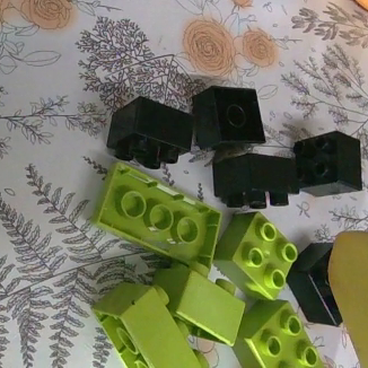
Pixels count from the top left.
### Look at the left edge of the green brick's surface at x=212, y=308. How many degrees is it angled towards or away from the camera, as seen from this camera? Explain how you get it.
Normal (right, down, forward): [0.54, -0.16, -0.83]
Result: Towards by 36°.

